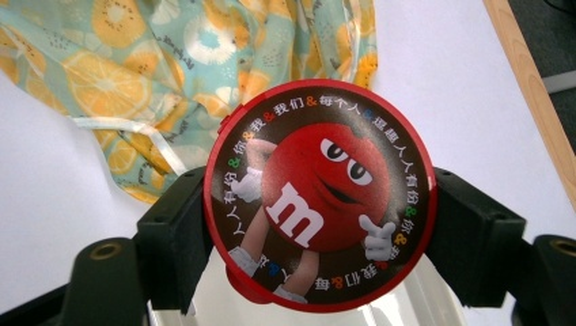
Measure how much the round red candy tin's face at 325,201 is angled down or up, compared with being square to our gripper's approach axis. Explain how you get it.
Normal (right, down, forward): x=0.01, y=-0.03, z=-1.00
Fingers: x=-0.01, y=-0.31, z=0.95
Result: 20° up
